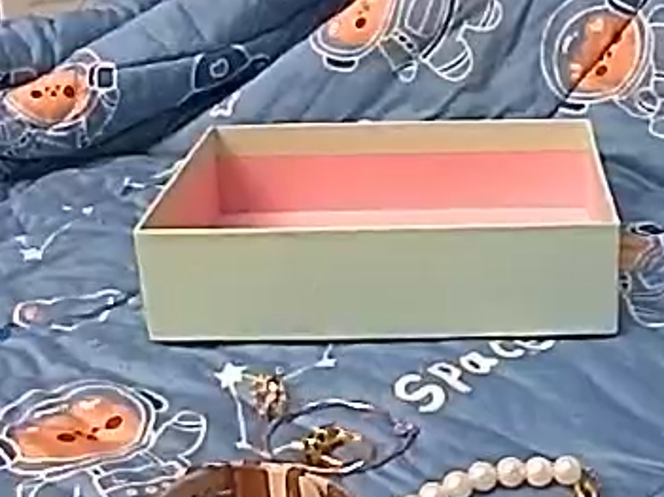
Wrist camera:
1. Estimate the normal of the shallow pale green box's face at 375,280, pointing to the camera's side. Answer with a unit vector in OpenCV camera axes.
(-0.12, 0.36, -0.92)
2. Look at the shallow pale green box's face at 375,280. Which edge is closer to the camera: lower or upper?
the upper edge
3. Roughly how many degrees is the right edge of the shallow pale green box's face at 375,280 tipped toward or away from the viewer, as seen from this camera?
5° toward the viewer
